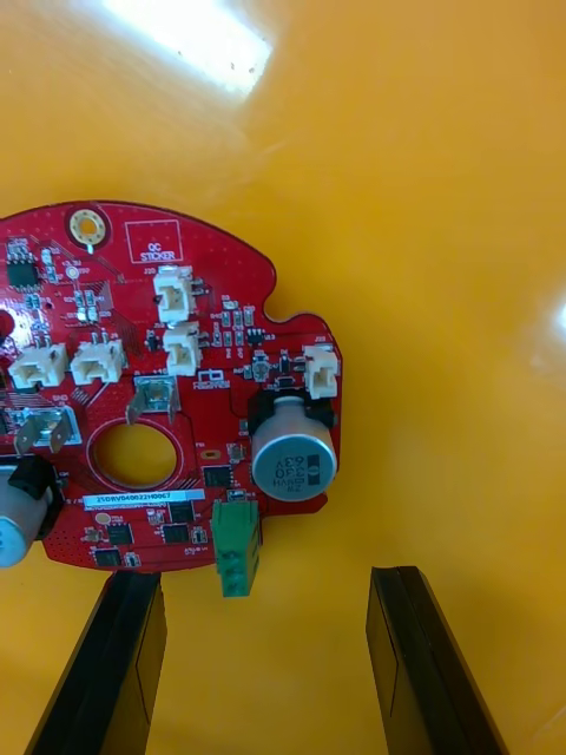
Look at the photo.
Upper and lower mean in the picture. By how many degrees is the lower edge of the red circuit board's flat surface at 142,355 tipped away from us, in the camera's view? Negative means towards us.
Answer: 25
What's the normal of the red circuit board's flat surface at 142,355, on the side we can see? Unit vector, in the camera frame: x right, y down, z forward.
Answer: x=0.08, y=0.46, z=-0.88
